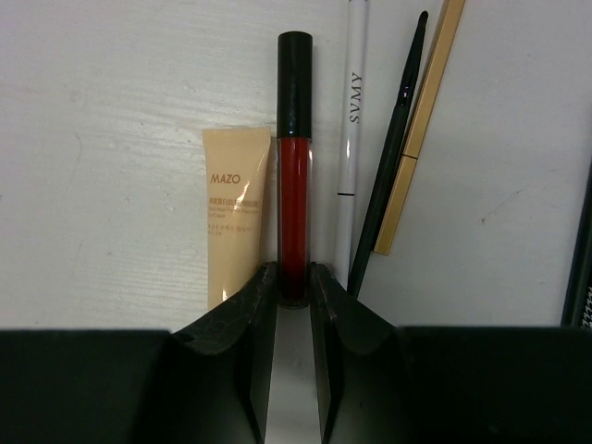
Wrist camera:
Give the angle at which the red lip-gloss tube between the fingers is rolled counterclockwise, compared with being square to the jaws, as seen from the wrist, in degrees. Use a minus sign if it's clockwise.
-1
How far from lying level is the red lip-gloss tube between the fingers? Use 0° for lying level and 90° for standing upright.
0°
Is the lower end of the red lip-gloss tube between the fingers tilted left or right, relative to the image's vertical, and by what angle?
0°
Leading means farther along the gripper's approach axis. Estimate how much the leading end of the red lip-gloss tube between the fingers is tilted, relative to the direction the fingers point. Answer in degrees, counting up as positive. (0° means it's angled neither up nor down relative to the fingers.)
47
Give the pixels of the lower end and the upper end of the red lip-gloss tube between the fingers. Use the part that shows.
(x=294, y=307) and (x=293, y=31)
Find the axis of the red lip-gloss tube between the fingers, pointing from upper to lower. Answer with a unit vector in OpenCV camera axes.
x=0.00, y=1.00, z=0.10
